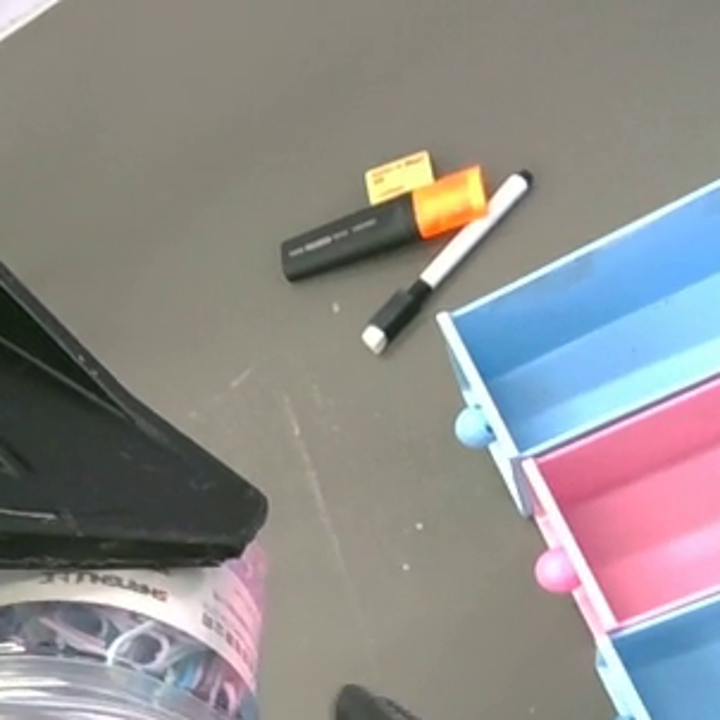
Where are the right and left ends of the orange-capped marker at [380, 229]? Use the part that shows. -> [486, 192] and [281, 264]
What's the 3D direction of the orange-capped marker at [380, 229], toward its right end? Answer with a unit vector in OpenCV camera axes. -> (0.94, -0.25, -0.21)
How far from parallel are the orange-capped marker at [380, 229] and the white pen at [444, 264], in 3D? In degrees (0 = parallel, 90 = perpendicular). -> 38°
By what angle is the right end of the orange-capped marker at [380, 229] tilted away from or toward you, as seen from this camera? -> Toward by 10°
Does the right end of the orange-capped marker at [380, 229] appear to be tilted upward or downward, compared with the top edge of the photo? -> Up
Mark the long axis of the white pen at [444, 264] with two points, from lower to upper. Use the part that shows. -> [366, 345] and [530, 175]
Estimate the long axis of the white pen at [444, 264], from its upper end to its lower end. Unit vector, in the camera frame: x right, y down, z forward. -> (-0.68, 0.71, -0.17)
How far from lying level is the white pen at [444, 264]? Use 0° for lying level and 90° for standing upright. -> 1°
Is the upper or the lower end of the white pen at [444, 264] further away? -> Upper
